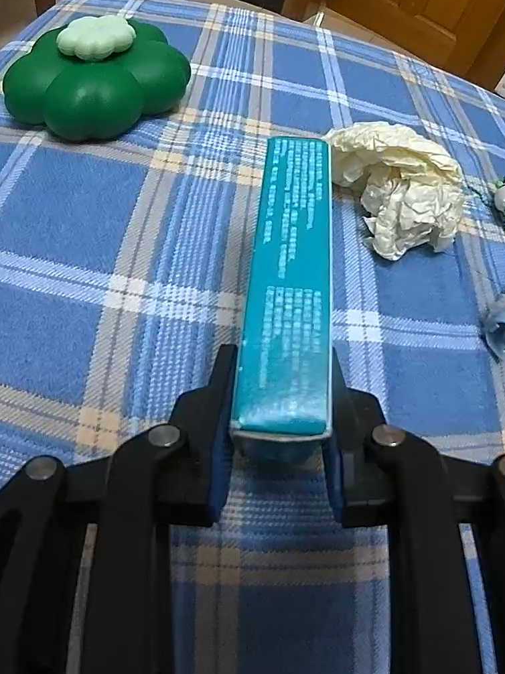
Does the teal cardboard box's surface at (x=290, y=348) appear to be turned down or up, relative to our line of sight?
Up
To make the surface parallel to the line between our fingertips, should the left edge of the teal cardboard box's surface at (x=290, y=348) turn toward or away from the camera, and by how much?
Turn it toward the camera by 1°
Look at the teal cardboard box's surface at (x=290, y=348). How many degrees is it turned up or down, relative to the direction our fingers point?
Up by 45°
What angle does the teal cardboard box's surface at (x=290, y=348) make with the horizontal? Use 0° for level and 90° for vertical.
16°
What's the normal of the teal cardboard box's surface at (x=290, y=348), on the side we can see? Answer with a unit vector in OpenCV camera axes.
[-0.07, -0.31, -0.95]
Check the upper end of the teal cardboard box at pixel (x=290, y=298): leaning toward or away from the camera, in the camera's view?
Away
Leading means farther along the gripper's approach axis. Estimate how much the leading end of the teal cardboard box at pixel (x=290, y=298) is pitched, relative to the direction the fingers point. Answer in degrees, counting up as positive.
45
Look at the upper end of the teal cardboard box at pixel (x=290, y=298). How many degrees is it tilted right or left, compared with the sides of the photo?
Right by 4°
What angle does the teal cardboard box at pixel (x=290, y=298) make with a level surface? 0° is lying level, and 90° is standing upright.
7°
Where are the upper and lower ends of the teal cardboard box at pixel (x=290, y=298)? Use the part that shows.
(x=301, y=137) and (x=279, y=457)
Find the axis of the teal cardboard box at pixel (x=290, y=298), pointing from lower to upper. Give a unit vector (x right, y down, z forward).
[0.10, -0.95, 0.30]
